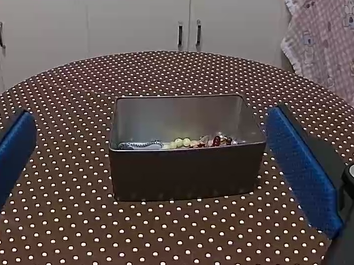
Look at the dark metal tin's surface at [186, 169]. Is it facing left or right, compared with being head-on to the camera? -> right
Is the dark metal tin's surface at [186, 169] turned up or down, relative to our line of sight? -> down
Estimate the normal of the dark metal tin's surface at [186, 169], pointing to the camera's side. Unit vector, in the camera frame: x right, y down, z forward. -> [0.12, 0.60, -0.79]
